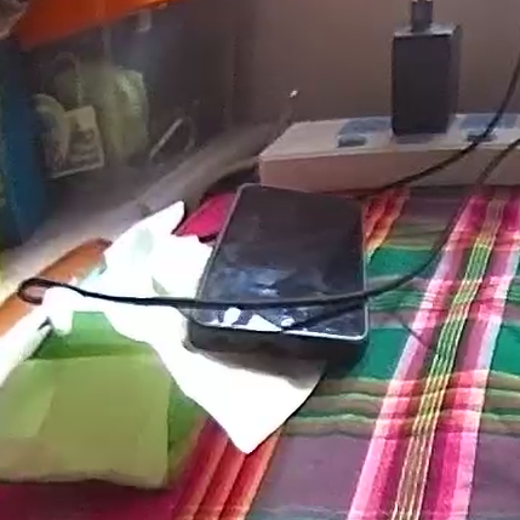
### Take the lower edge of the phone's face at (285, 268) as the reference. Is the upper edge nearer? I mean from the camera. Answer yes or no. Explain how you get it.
Normal (right, down, forward): (0.13, -0.90, -0.42)
Result: no

